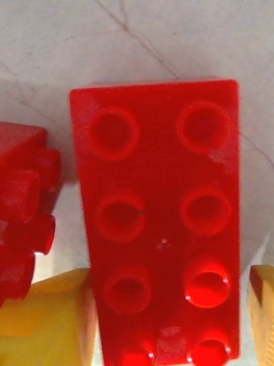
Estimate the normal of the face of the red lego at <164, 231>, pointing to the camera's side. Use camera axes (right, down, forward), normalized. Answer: x=-0.06, y=0.30, z=-0.95
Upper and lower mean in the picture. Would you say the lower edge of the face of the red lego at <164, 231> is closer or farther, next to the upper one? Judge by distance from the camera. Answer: farther
